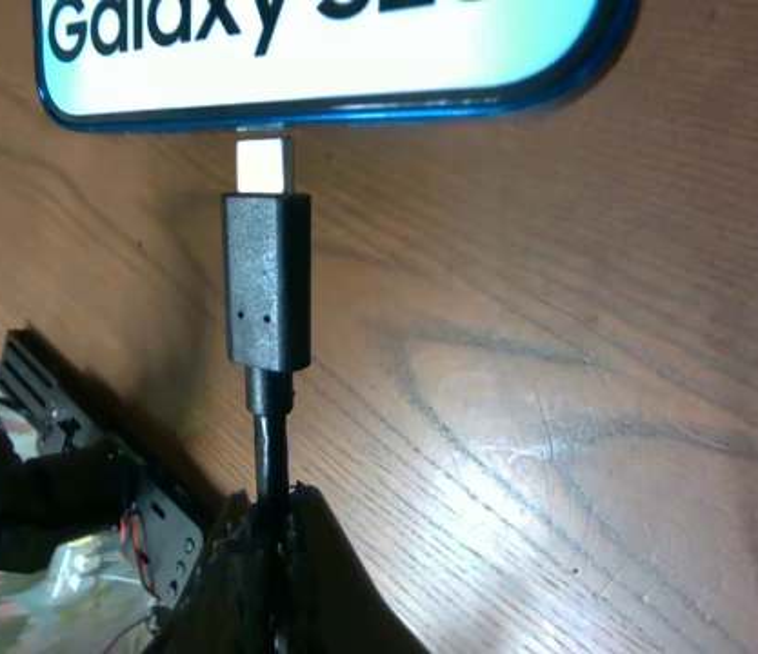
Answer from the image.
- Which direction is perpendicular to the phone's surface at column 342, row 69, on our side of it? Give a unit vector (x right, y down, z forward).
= (-0.28, 0.18, -0.94)
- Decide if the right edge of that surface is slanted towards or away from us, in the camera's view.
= Towards.
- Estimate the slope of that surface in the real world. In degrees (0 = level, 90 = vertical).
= 15°.
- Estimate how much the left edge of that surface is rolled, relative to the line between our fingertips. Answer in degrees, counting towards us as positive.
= -27
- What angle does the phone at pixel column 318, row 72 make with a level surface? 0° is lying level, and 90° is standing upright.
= 12°.
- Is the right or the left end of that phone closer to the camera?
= Right.
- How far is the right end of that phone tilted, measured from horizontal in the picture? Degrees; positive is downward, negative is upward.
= -1
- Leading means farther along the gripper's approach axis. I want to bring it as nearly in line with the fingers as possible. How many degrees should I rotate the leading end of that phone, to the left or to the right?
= Turn it right by 62°.
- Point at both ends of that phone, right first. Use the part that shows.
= column 624, row 68 and column 36, row 78
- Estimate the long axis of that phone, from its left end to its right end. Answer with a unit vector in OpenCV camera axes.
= (0.95, 0.18, -0.26)
